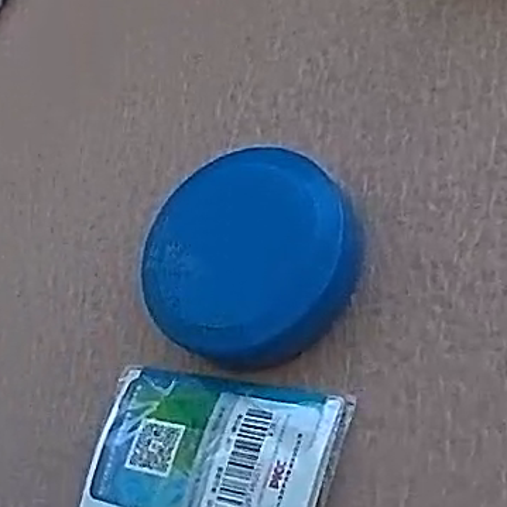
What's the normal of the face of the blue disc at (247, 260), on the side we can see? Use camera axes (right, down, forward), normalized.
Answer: [-0.42, -0.38, -0.82]
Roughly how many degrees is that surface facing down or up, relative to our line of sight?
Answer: 24 deg up.
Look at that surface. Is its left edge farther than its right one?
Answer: Yes.
